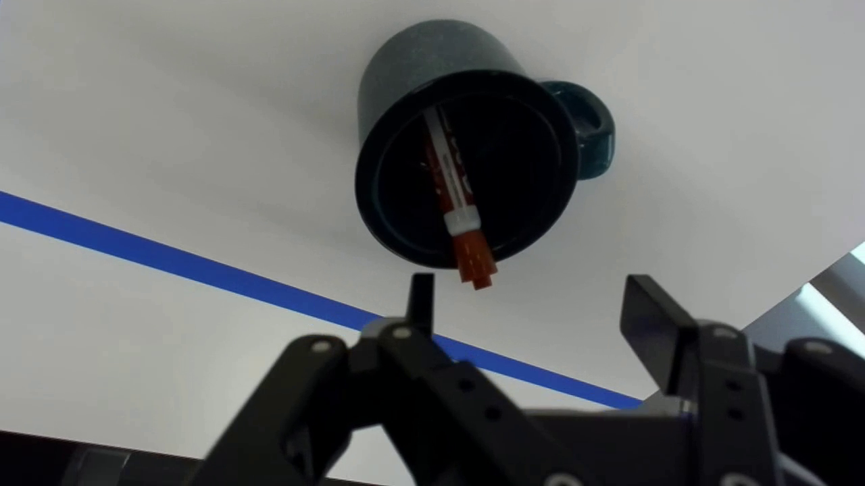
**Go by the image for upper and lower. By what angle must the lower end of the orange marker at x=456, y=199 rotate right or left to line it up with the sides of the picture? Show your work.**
Ends: lower x=483, y=288; upper x=428, y=108
Result: turn it left by 17°

